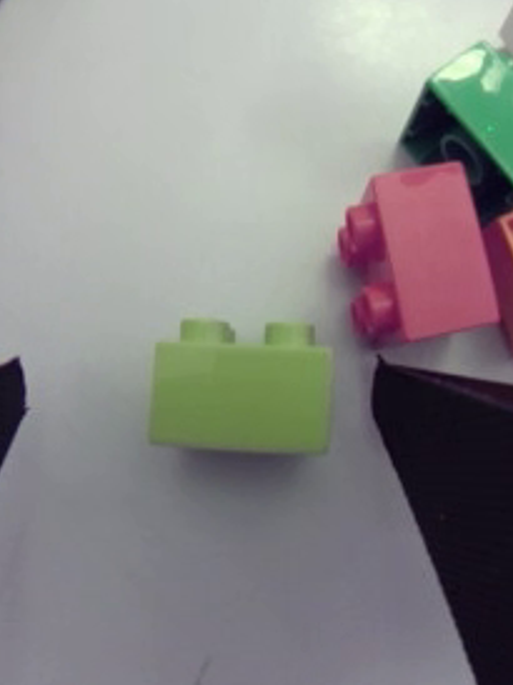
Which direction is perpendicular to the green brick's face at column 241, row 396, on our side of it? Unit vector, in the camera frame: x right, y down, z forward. x=-0.03, y=-0.07, z=-1.00
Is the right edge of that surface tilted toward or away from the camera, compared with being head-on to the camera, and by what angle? 3 deg toward the camera
